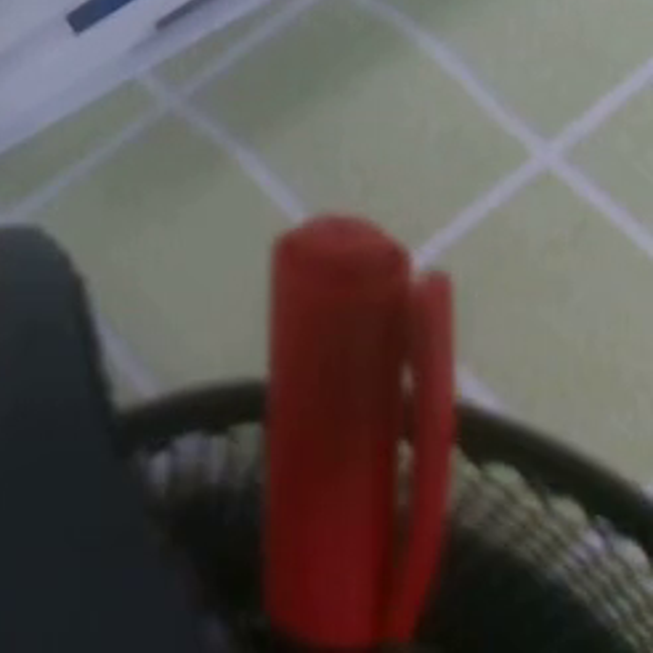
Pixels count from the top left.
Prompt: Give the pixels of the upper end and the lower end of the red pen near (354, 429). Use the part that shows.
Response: (355, 219) and (352, 652)

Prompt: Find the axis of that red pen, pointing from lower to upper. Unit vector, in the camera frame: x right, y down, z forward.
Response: (0.03, -0.90, -0.44)

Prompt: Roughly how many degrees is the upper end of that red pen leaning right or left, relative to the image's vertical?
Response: 0°

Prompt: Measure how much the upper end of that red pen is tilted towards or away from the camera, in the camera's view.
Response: 30° towards

